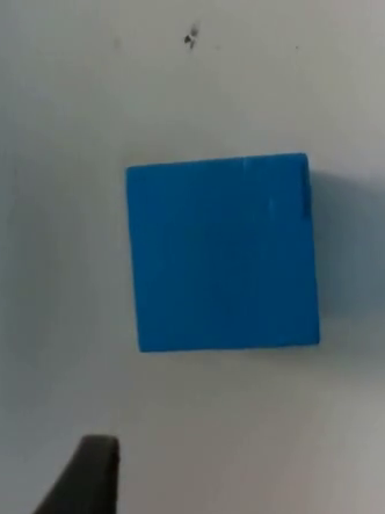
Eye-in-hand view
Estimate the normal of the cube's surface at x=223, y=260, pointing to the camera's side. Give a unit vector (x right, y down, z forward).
(-0.07, -0.02, -1.00)

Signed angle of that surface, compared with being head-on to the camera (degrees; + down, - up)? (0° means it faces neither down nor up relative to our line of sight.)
-1

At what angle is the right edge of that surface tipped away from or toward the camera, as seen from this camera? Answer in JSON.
{"direction": "toward", "degrees": 2}

